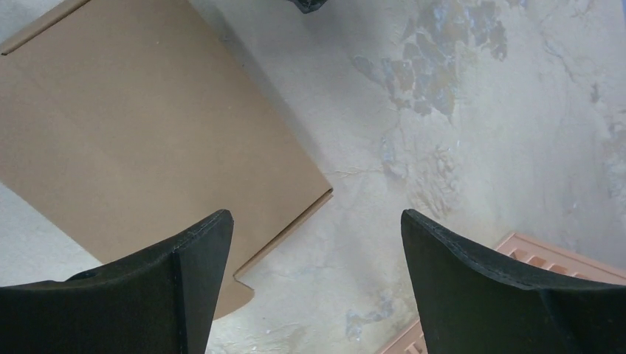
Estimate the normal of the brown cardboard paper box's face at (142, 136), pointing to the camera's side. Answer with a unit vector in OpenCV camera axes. x=0.30, y=0.16, z=-0.94
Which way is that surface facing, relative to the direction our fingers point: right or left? right
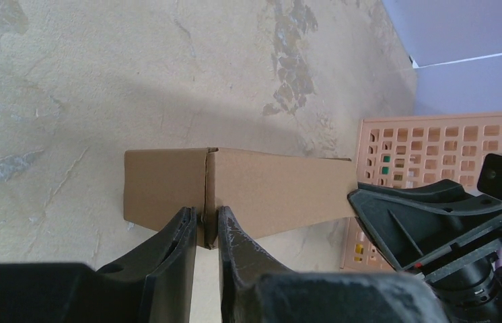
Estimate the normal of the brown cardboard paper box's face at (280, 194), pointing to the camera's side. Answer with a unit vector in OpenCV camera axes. x=0.76, y=-0.02, z=-0.65
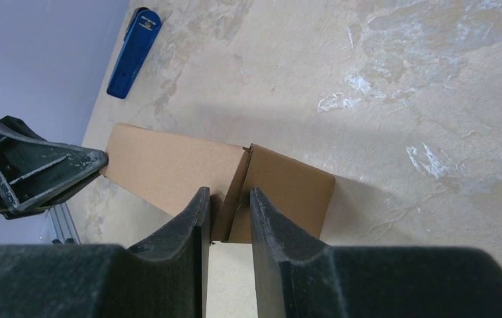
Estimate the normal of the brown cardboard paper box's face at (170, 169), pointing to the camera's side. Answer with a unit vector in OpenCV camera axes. x=-0.63, y=-0.25, z=-0.73
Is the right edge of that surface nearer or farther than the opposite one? nearer
